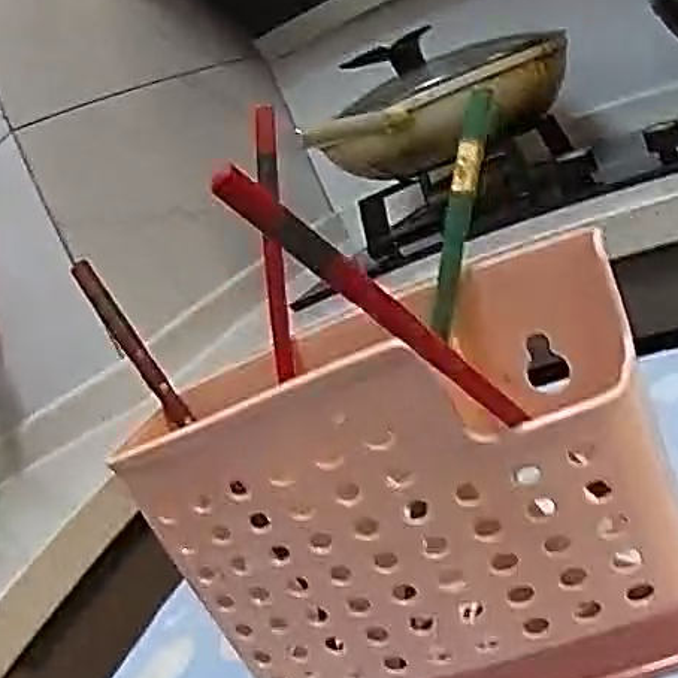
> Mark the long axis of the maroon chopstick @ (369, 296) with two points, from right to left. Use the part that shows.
(522, 425) and (216, 172)
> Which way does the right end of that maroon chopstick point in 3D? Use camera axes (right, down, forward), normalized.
[0.71, 0.55, 0.44]
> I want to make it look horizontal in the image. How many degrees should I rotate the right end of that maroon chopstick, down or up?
Turn it 40 deg up
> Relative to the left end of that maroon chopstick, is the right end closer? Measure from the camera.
No
